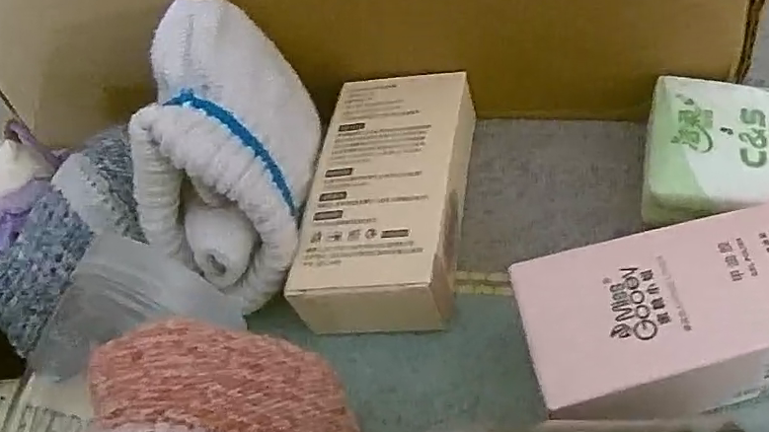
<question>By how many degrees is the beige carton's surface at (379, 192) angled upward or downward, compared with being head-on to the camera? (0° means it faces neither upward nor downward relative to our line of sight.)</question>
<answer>upward by 40 degrees</answer>
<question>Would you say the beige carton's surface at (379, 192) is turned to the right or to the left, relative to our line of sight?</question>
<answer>to the left</answer>
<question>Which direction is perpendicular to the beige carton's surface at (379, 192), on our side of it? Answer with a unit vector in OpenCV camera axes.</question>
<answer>(-0.27, -0.59, -0.76)</answer>
